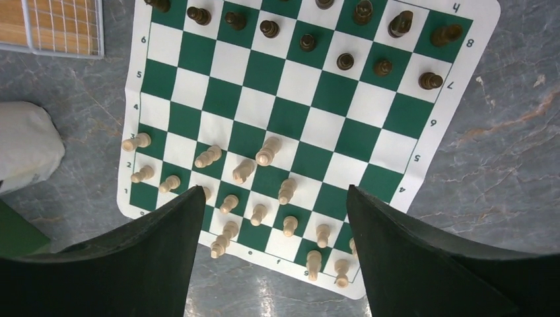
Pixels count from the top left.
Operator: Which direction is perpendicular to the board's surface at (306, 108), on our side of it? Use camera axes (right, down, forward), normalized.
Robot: x=-0.18, y=0.28, z=-0.94
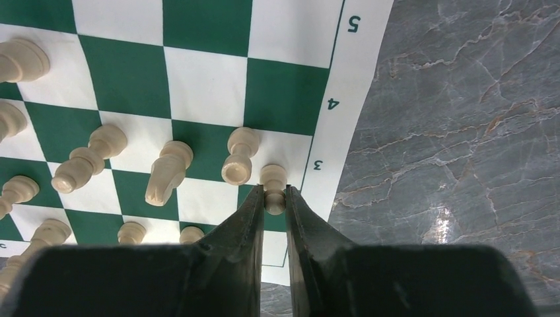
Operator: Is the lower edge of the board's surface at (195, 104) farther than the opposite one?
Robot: Yes.
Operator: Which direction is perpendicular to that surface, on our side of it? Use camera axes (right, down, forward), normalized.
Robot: x=-0.01, y=0.55, z=-0.83
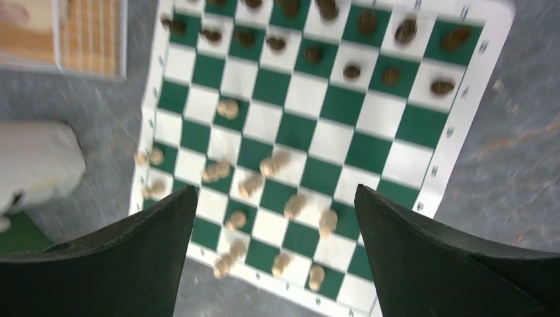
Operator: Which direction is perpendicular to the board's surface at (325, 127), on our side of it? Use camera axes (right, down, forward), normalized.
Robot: x=-0.27, y=0.16, z=-0.95
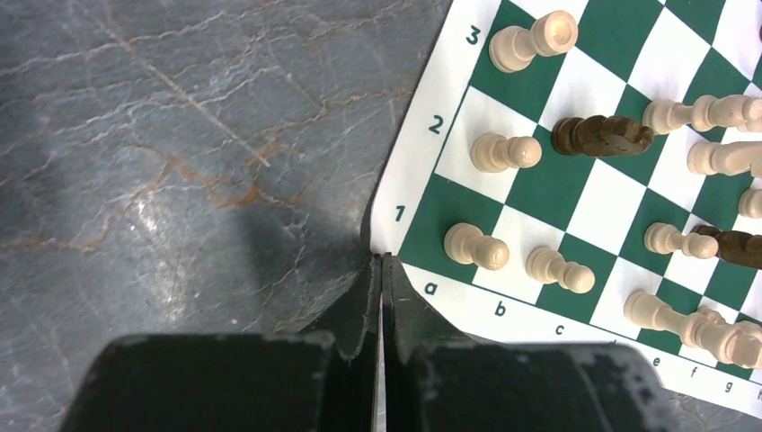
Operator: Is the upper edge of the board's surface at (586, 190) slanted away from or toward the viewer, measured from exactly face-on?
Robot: Toward the viewer.
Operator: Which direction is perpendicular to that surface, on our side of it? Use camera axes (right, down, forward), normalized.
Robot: x=0.30, y=0.16, z=-0.94
